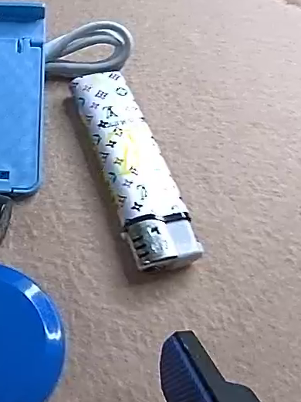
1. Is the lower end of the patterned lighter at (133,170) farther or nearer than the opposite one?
Nearer.
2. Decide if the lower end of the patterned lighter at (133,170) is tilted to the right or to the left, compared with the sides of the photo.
Right.
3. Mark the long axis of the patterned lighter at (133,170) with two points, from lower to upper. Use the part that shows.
(170,271) and (93,71)
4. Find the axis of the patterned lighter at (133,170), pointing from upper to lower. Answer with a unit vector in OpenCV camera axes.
(0.32, 0.85, -0.42)
